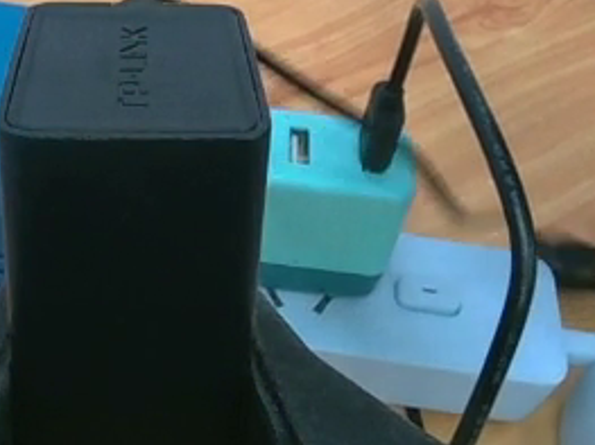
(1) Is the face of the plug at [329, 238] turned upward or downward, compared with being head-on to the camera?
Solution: Down.
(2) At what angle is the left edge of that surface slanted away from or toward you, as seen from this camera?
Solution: Toward by 5°.
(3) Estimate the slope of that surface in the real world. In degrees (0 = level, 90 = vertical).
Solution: 88°.
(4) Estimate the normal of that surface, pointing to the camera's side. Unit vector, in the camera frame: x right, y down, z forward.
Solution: x=0.04, y=0.77, z=-0.64
